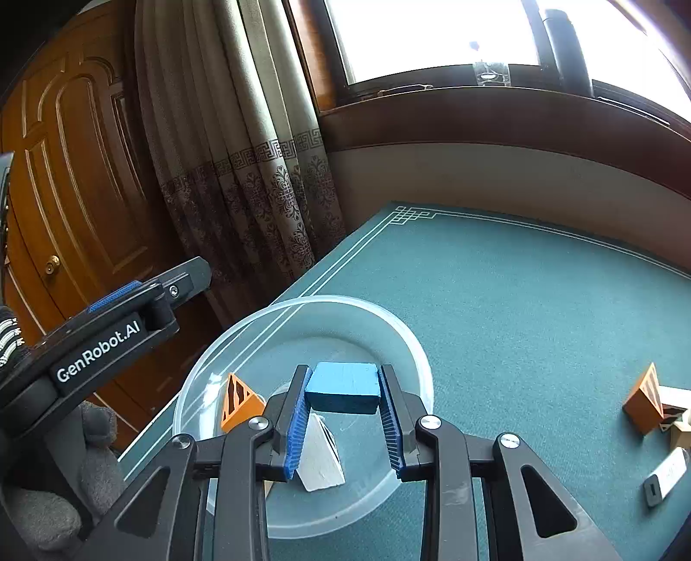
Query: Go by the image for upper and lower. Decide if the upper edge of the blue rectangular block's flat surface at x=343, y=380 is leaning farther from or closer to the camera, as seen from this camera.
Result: farther
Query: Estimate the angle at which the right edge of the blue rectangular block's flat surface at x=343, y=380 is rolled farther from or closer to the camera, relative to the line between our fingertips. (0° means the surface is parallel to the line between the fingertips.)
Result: 1 degree farther
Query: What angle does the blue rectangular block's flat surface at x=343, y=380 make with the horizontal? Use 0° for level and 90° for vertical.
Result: 31 degrees
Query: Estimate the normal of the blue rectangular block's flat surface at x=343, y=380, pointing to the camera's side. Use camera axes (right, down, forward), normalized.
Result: (0.02, -0.99, -0.13)
